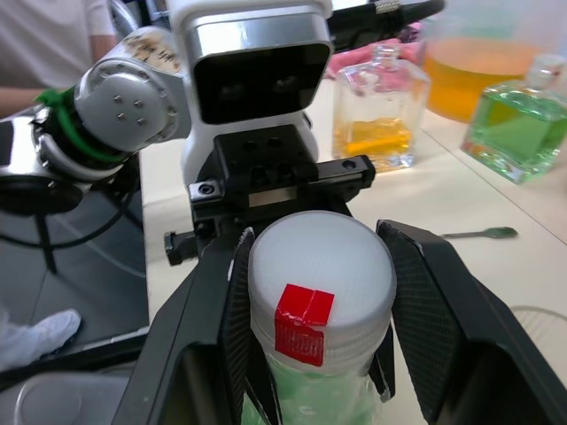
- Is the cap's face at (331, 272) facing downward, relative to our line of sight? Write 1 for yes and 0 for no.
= 0
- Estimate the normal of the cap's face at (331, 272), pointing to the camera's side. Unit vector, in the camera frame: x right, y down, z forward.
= [-0.02, -0.76, -0.65]
